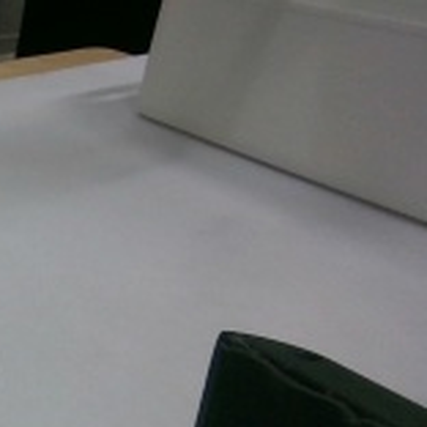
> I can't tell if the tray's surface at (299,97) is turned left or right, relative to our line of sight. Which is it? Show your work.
Normal (right, down, forward): x=-0.52, y=0.26, z=-0.82
Result: left
